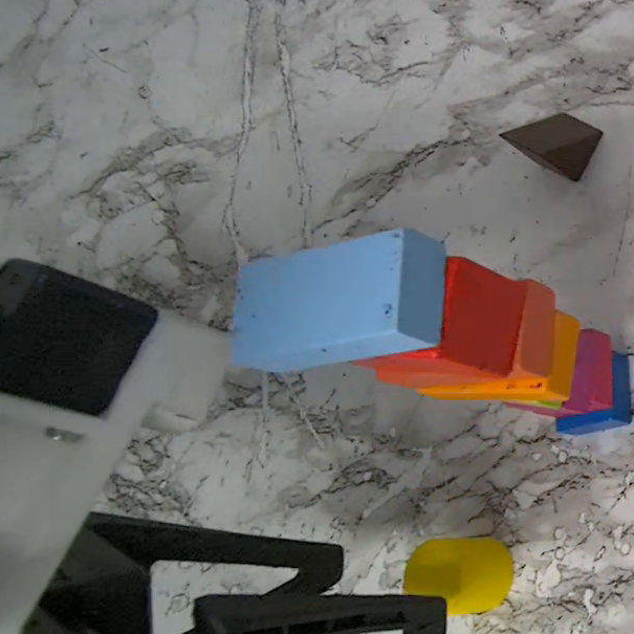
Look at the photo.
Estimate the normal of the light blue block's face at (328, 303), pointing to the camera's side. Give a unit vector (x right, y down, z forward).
x=-0.78, y=-0.24, z=-0.58
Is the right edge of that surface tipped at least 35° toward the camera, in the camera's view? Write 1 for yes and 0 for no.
1
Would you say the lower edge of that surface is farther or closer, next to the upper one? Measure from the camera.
closer
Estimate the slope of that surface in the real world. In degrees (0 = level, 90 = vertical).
1°
